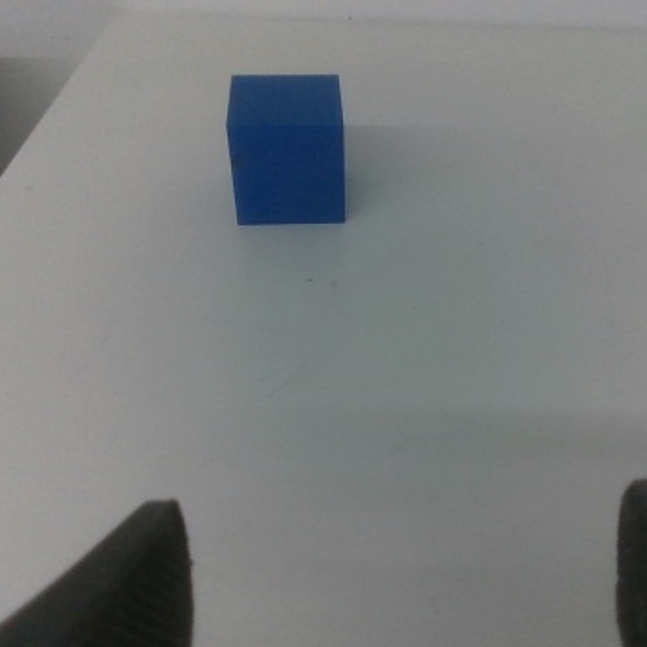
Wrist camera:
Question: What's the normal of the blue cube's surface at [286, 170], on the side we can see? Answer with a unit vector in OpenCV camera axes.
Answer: [-0.01, 0.65, -0.76]

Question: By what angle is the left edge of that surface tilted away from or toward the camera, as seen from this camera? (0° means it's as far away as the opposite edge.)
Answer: away from the camera by 3°

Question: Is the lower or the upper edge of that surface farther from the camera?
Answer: the lower edge

